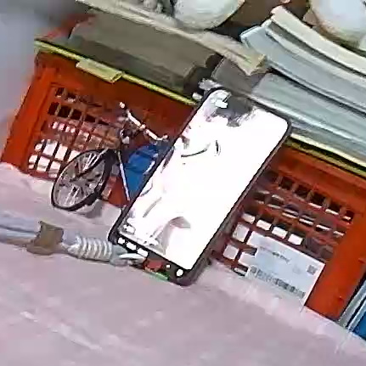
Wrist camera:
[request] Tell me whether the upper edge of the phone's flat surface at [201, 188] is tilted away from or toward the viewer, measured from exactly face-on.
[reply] away from the viewer
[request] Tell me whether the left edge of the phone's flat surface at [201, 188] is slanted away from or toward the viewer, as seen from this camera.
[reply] away from the viewer
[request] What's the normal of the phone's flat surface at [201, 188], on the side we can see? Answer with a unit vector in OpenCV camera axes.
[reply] [-0.20, -0.32, -0.93]
